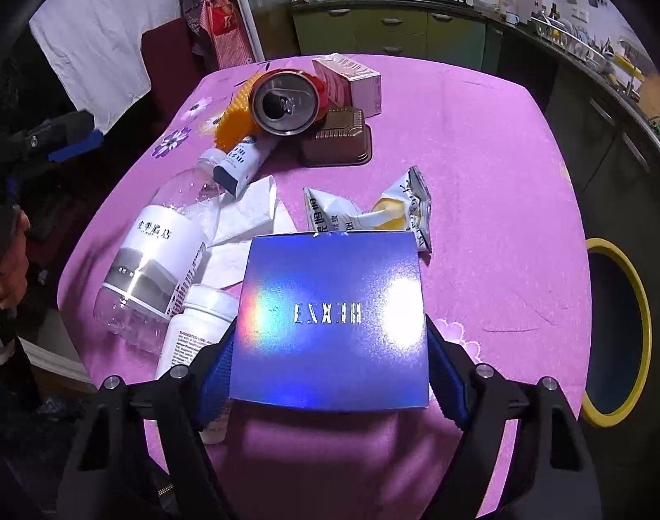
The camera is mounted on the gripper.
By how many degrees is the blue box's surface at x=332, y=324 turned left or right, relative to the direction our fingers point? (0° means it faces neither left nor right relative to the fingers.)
left by 9°

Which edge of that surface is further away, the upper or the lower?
the upper edge

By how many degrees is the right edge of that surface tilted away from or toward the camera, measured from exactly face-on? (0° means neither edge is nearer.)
toward the camera by 5°

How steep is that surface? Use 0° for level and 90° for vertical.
2°

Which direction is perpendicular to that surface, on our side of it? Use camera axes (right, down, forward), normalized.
(-0.10, -0.48, -0.87)

